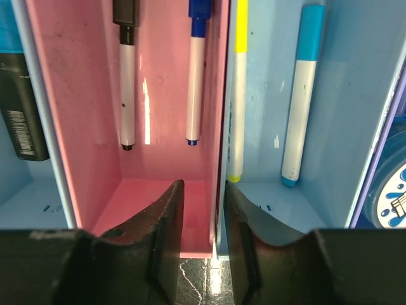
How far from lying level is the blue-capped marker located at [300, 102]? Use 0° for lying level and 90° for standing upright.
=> 3 deg
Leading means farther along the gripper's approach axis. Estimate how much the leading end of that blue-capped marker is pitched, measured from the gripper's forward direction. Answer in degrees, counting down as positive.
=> -64
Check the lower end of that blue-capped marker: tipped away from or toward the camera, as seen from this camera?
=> Away
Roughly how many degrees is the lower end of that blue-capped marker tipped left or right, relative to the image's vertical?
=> 8 deg left
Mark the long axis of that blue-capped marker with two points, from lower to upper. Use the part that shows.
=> [288, 186] and [313, 5]
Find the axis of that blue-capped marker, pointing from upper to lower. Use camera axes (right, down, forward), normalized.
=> x=0.01, y=0.92, z=0.39
